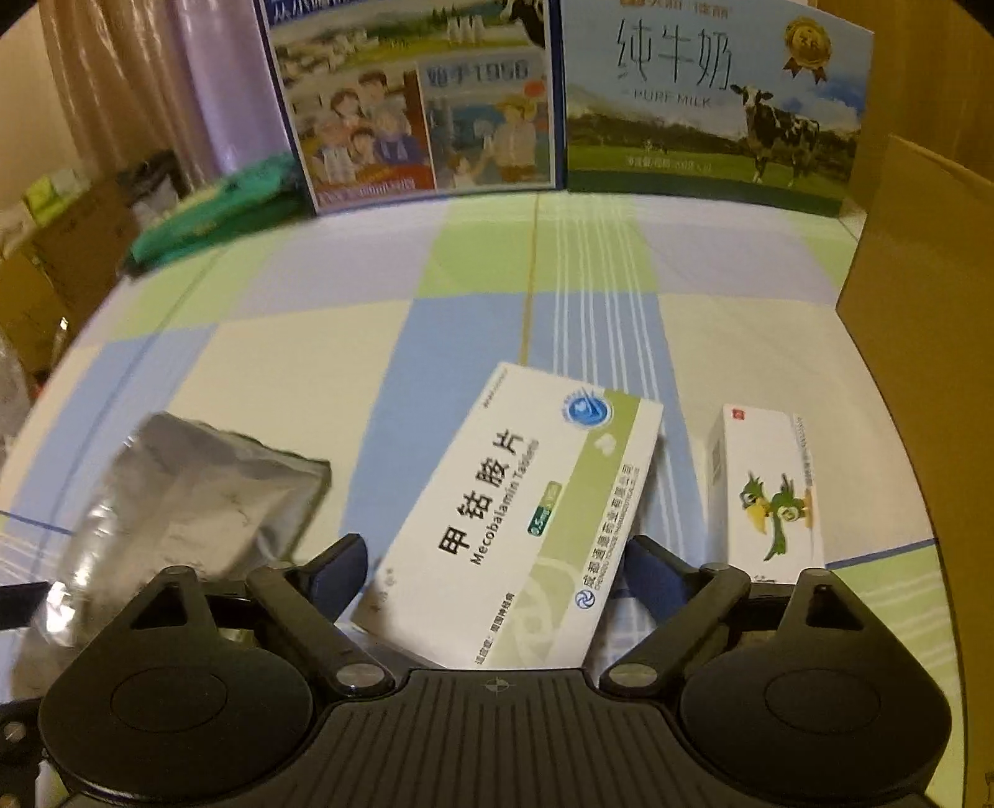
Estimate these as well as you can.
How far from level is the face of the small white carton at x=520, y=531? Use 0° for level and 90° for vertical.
4°.
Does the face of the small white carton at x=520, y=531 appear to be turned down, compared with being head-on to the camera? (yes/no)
No.
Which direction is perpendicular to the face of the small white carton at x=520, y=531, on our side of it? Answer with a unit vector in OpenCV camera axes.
x=-0.02, y=-0.61, z=-0.79
